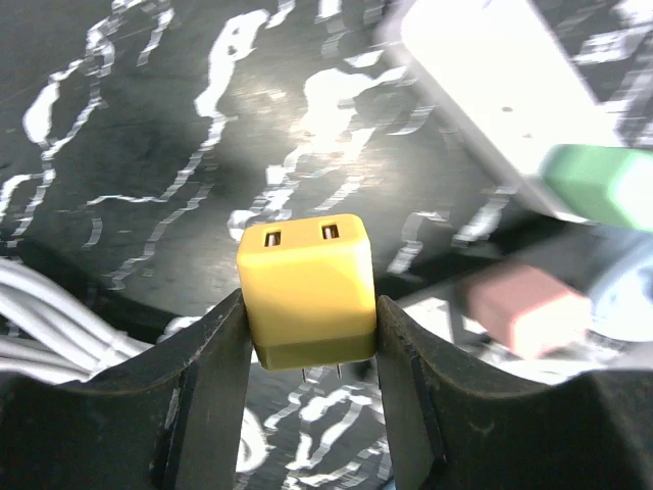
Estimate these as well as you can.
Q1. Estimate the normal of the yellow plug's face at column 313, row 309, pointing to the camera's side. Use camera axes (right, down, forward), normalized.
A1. [0.03, 0.43, -0.90]

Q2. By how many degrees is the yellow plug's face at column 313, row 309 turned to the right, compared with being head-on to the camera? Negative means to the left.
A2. 0

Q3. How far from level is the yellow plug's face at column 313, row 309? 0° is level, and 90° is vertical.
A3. 16 degrees.

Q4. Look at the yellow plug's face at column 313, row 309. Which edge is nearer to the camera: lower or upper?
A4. Upper.

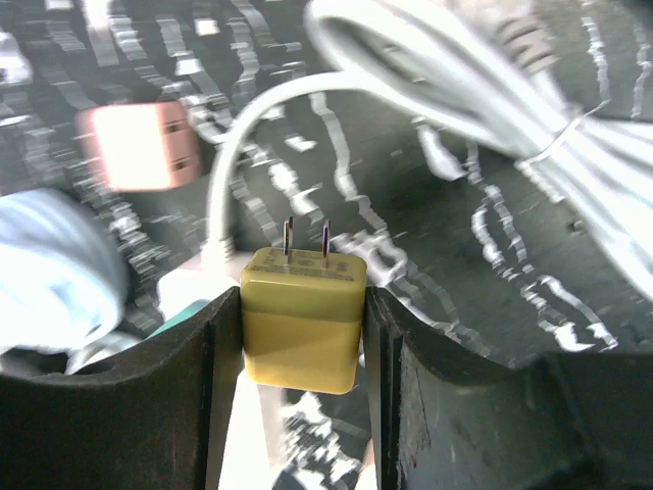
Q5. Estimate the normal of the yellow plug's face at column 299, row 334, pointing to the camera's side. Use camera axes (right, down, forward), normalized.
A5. [-0.12, 0.41, -0.91]

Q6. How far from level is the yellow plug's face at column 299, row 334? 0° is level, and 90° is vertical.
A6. 14 degrees.

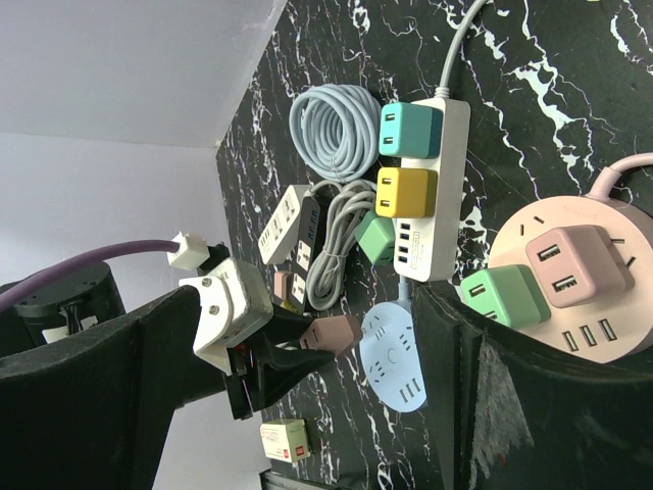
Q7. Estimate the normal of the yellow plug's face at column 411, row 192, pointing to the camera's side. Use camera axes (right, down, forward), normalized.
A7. [0.44, 0.18, -0.88]

